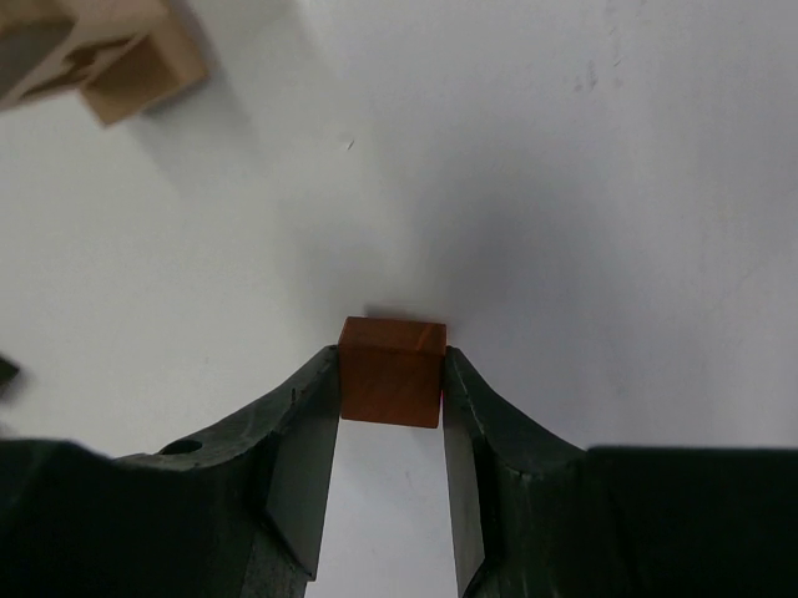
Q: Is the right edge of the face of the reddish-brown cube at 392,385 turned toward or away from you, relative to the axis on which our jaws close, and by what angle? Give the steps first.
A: Normal (right, down, forward): (-0.09, 0.47, -0.88)
Line between the fingertips: (1.00, 0.00, -0.03)
Result: toward me by 3 deg
